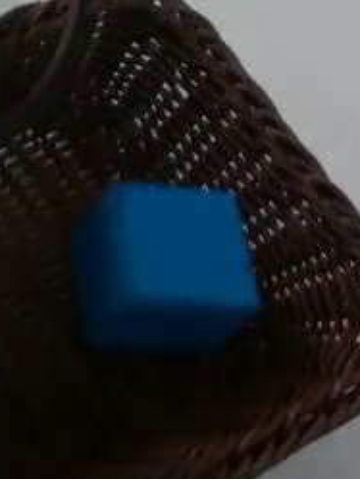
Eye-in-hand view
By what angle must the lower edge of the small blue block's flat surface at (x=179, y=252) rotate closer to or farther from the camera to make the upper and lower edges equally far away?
turn it 27° farther from the camera
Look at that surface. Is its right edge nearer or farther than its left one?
farther
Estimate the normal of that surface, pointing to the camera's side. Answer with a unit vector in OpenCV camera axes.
[0.32, -0.44, -0.84]
